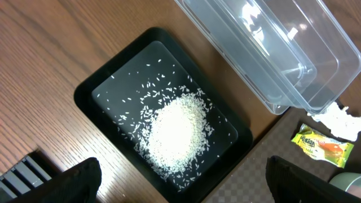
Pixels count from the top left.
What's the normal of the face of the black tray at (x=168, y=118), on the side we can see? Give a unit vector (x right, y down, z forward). (0.14, -0.02, -0.99)
